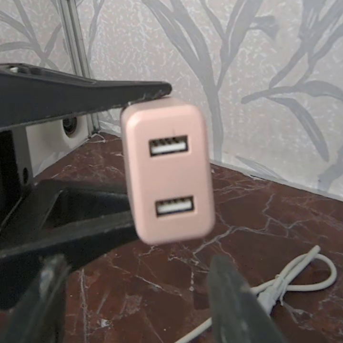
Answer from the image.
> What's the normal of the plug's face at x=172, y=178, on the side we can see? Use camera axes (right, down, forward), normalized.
(0.13, 0.30, -0.94)
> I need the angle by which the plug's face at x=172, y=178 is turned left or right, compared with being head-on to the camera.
8 degrees right
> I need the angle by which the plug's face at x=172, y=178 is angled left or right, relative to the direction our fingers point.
1 degree right
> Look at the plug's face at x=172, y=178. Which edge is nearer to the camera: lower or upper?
The upper edge
